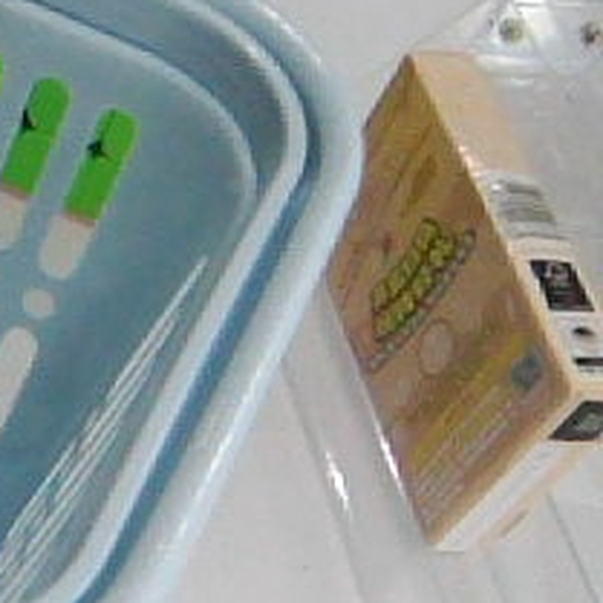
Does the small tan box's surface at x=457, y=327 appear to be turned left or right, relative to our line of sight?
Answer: left
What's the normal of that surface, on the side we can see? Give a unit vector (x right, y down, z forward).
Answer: (-0.87, -0.07, -0.49)
